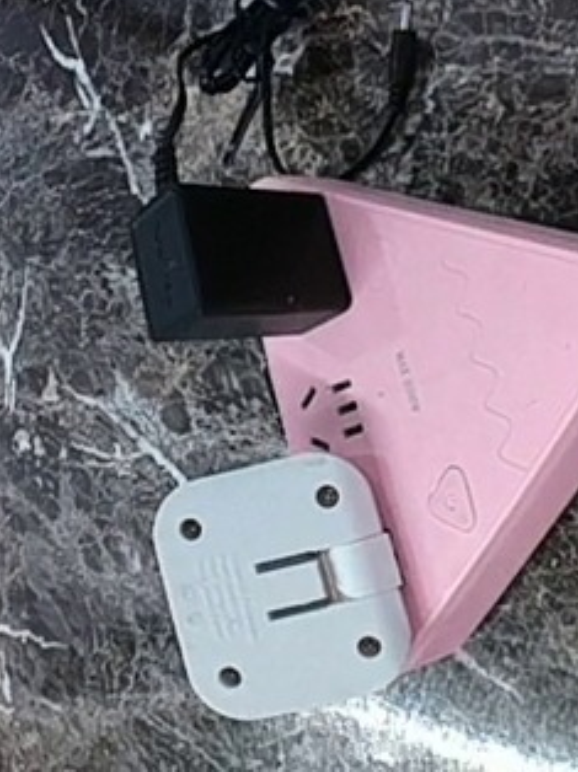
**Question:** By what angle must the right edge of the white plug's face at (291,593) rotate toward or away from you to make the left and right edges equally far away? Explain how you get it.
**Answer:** Normal (right, down, forward): [-0.11, -0.13, -0.98]
Result: turn it 6° away from me

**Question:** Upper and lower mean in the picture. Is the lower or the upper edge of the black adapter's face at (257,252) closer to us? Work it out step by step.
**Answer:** Normal (right, down, forward): [0.56, -0.15, -0.81]
Result: the lower edge

